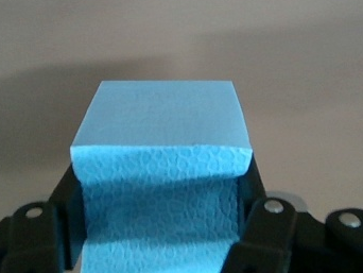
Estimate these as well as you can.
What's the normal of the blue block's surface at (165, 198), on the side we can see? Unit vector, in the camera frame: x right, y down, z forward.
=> x=-0.02, y=0.48, z=-0.88
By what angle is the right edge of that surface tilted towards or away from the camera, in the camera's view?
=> Towards the camera by 3 degrees
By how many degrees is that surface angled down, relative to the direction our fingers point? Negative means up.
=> 6
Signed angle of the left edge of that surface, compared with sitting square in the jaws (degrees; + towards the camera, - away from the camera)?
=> 0
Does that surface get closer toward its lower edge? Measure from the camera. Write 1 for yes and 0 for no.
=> 0
